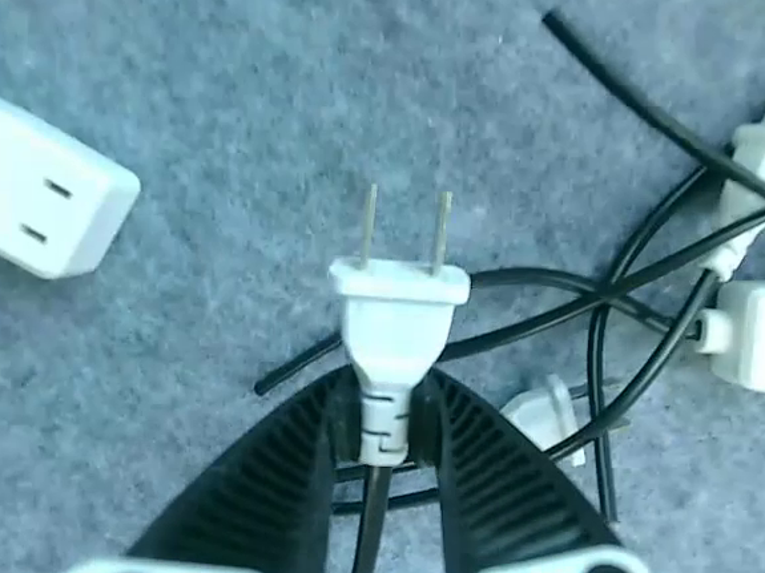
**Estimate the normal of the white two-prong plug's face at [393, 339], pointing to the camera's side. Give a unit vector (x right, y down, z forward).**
x=-0.02, y=0.21, z=-0.98

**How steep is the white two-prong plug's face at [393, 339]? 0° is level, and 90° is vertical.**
5 degrees

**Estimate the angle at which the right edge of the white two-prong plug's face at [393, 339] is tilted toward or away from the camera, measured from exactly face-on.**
0 degrees

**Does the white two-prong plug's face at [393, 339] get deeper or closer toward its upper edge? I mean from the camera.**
closer

